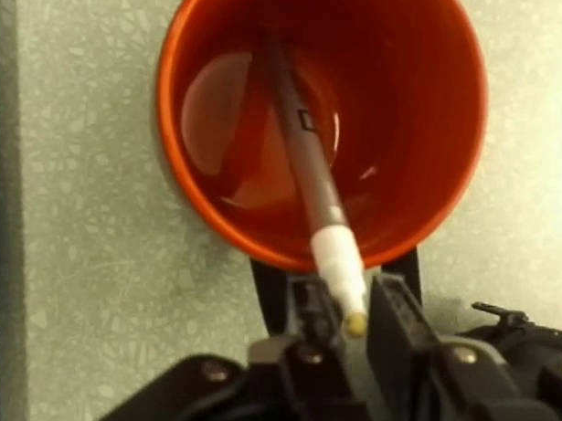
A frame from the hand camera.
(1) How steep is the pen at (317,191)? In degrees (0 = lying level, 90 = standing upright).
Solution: 42 deg
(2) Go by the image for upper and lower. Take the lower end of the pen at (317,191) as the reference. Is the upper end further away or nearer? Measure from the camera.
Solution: further away
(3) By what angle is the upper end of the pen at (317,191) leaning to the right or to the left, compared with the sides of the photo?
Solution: left by 17 deg
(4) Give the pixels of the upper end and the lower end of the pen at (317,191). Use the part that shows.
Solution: (274,47) and (360,332)
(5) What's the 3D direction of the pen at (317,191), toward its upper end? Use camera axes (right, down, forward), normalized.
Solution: x=-0.19, y=-0.76, z=0.62
